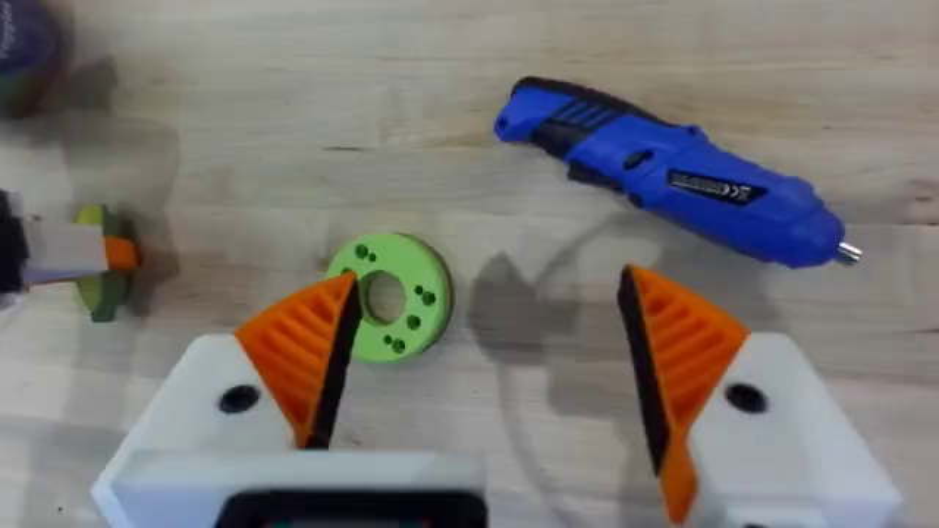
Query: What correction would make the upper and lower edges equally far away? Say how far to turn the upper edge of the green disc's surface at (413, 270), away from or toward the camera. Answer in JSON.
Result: {"turn": "none", "degrees": 0}
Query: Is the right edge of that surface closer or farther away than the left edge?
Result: Closer.
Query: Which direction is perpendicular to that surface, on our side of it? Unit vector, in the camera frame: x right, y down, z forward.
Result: [-0.25, -0.01, -0.97]
